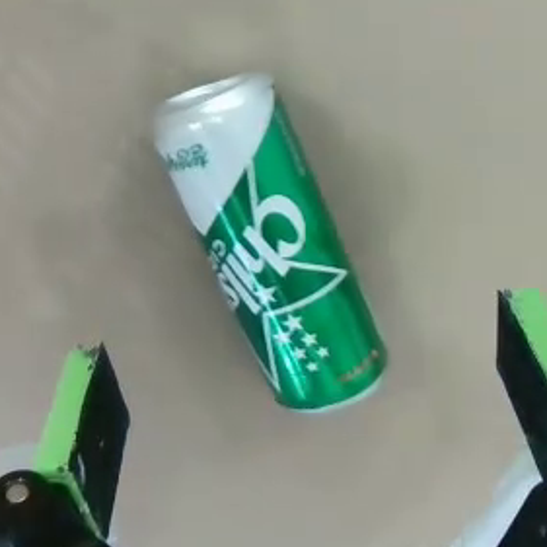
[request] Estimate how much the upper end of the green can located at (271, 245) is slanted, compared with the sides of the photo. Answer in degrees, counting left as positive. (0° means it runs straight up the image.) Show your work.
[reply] Ends: upper (200, 84); lower (344, 406)
Result: 24
